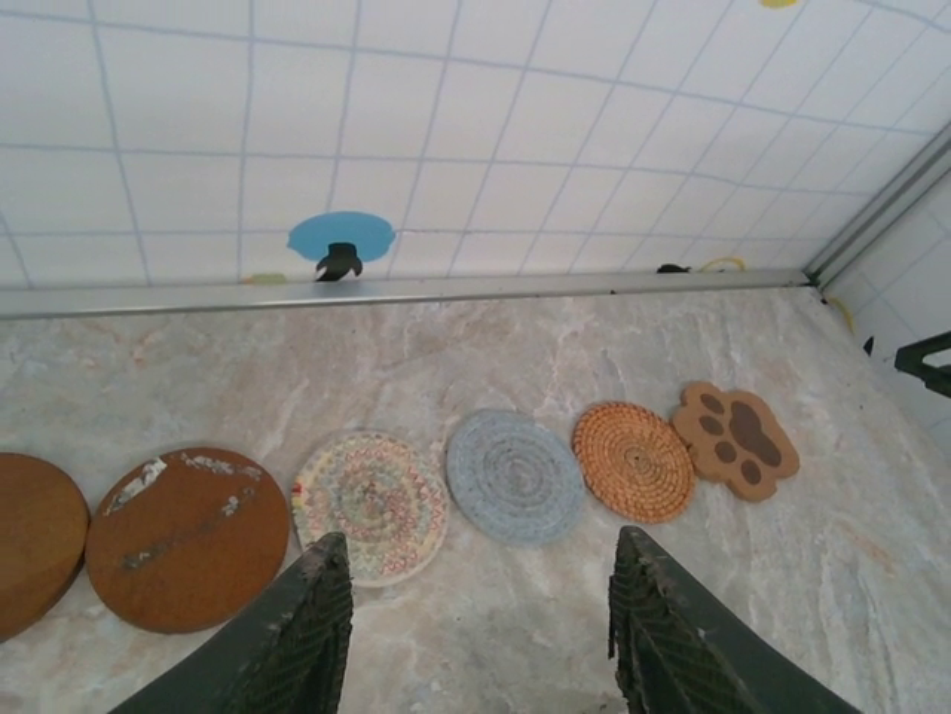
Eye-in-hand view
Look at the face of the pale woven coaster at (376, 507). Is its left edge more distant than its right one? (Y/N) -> N
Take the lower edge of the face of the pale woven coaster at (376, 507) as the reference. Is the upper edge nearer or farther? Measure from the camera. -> Farther
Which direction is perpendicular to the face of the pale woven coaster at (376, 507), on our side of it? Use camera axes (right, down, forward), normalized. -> [0.29, -0.58, -0.76]
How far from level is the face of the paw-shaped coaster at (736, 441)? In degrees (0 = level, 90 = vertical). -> 1°
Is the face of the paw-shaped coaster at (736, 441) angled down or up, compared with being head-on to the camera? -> Up
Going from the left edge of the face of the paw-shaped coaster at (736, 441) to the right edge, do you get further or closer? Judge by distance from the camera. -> Further
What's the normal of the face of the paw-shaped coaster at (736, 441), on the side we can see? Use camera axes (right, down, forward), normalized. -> [0.29, -0.59, -0.76]
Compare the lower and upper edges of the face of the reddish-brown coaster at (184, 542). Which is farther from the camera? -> Upper
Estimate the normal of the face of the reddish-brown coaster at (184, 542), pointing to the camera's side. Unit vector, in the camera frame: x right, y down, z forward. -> [0.28, -0.59, -0.76]
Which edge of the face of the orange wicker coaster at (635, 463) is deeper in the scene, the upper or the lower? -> Upper
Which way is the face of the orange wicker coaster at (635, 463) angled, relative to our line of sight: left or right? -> Right
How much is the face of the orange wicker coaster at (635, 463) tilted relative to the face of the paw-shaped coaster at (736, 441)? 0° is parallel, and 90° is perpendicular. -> 1°
